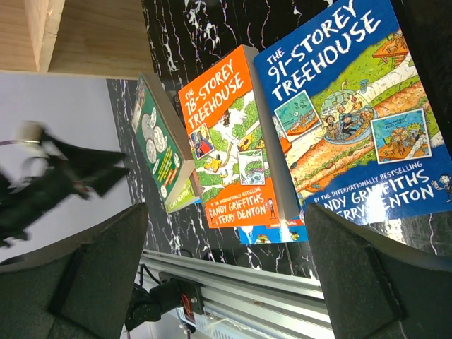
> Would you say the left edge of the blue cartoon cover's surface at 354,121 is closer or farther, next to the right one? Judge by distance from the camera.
farther
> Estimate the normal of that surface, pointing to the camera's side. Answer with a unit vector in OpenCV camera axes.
x=-0.64, y=0.11, z=-0.76
